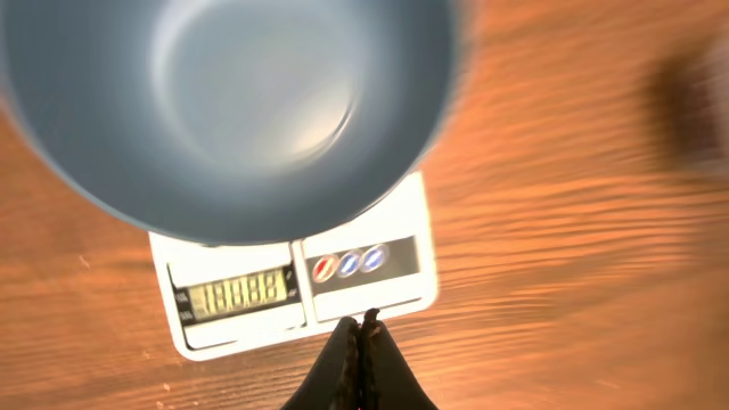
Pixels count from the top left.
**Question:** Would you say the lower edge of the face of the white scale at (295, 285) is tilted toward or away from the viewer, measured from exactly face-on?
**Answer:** away

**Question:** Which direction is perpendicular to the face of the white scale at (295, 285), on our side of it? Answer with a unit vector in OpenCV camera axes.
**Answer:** x=0.15, y=0.07, z=-0.99

